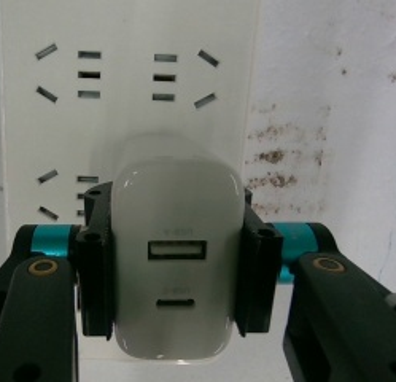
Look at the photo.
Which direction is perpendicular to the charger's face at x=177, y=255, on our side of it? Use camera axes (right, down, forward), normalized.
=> [0.20, 0.23, -0.95]
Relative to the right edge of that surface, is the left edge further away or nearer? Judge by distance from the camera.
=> Nearer
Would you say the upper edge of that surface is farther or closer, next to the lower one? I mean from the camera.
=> Closer
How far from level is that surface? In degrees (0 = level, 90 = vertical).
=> 0 degrees
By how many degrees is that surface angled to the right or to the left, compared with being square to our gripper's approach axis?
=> 0 degrees
